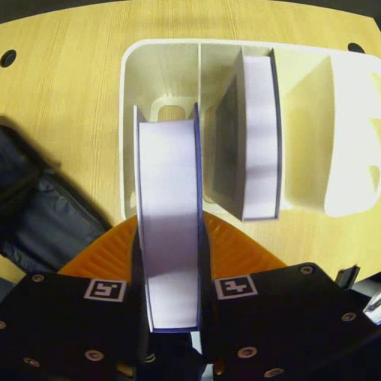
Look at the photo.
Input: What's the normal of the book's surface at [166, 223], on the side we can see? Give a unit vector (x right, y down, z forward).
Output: [0.07, -0.01, -1.00]
